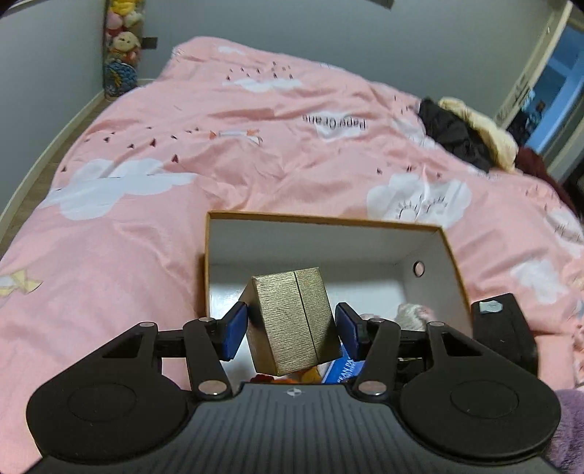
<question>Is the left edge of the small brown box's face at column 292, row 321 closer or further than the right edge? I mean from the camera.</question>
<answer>Closer.</answer>
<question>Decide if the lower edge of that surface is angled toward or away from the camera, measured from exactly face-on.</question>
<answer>Toward.</answer>
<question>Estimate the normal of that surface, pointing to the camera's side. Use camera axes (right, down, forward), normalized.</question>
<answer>[0.28, -0.42, -0.86]</answer>
